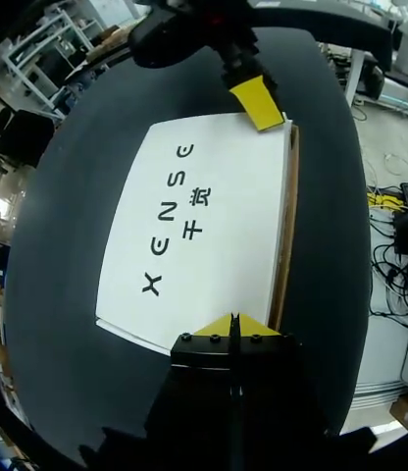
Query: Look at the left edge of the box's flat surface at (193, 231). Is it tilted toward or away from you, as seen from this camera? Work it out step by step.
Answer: Normal (right, down, forward): [-0.39, -0.28, -0.88]
Result: away from me
